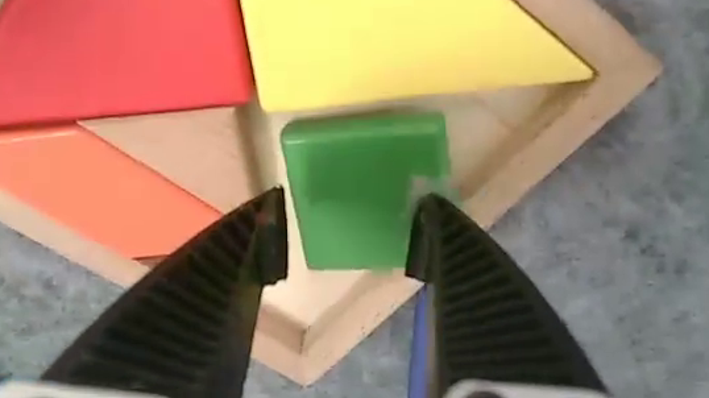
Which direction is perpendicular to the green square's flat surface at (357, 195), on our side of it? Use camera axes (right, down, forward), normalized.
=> [0.00, 0.54, -0.84]
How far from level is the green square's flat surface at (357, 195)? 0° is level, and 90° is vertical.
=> 2°.
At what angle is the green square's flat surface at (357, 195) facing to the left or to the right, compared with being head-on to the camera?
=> 0°.
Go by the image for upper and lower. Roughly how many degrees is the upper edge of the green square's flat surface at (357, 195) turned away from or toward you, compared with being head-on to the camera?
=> 33° toward me.
